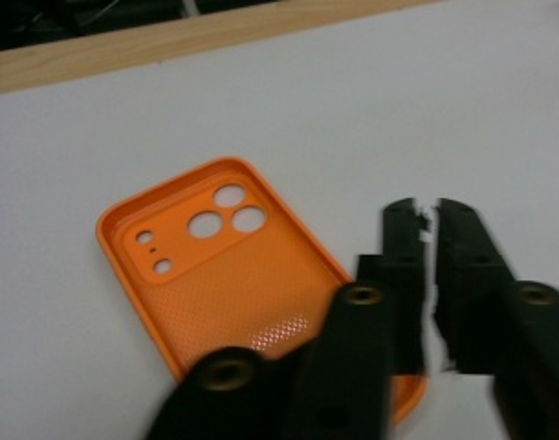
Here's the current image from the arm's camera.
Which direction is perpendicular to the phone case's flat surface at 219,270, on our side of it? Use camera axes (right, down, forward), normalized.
x=-0.13, y=-0.60, z=-0.79

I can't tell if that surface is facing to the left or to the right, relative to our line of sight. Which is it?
left

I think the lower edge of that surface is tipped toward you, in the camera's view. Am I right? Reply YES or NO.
YES

